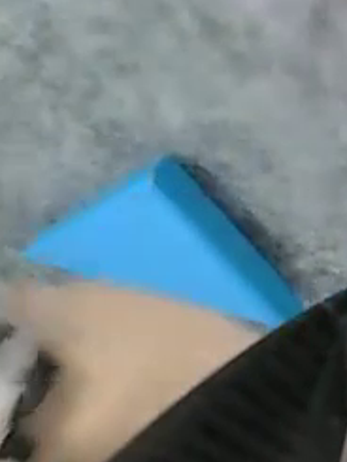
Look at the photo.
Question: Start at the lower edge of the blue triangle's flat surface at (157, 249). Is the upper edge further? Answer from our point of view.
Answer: No

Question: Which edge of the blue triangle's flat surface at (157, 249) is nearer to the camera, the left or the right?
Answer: Right

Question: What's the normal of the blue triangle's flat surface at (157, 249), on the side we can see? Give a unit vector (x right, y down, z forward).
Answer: (-0.39, 0.63, -0.67)

